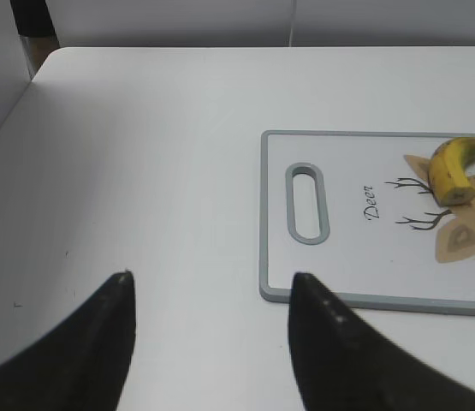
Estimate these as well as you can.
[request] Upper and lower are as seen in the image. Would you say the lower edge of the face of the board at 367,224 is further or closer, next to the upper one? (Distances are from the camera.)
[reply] Closer
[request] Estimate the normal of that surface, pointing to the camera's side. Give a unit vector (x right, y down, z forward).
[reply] x=-0.01, y=-0.64, z=-0.77
